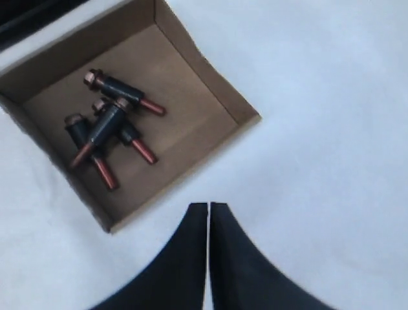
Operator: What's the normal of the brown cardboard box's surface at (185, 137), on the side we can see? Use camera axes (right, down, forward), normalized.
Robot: x=0.17, y=-0.10, z=-0.98
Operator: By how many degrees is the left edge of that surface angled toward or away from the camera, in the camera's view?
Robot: toward by 7 degrees
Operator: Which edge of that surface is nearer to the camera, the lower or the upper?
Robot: lower
